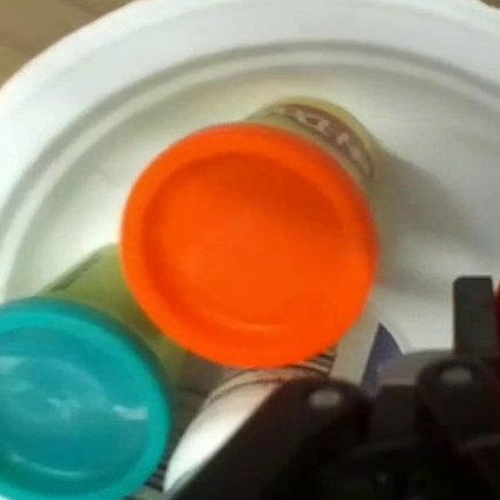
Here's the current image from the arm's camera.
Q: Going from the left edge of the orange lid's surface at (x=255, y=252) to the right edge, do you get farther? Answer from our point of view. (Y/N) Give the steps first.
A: Normal (right, down, forward): [-0.29, 0.36, -0.89]
Result: N
